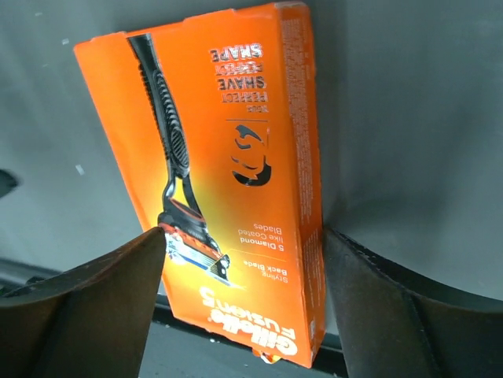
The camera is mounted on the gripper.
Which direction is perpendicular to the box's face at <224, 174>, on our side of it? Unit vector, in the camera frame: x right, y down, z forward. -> x=-0.47, y=0.46, z=-0.75
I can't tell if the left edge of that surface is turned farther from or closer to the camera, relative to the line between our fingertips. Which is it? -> farther
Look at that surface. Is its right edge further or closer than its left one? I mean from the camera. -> closer
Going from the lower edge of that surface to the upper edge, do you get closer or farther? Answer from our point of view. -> closer
